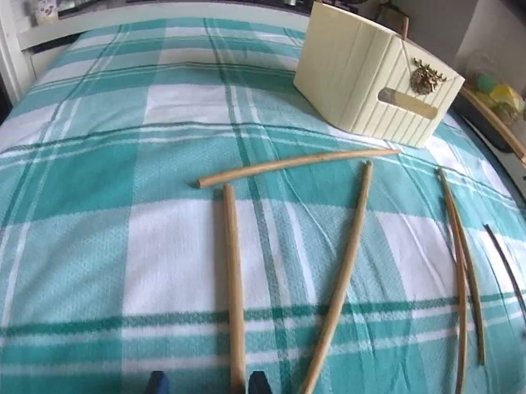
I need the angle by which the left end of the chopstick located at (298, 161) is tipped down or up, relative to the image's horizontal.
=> down by 9°
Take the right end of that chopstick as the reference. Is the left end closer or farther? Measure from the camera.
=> closer
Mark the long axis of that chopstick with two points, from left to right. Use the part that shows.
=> (197, 183) and (400, 151)
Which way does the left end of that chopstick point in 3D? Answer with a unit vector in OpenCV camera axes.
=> x=-0.84, y=0.23, z=-0.49
